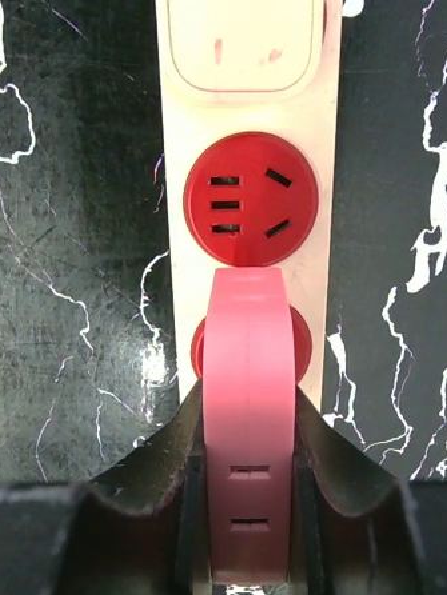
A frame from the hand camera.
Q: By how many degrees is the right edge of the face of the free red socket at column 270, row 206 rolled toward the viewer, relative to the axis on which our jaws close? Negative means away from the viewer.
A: -7
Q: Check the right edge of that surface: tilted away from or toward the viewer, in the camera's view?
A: Away from the viewer.
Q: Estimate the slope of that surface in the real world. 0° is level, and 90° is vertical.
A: 3°.
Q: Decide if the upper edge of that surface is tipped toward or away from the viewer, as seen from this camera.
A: Toward the viewer.
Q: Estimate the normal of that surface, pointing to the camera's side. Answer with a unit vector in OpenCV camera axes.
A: x=0.07, y=0.37, z=-0.93
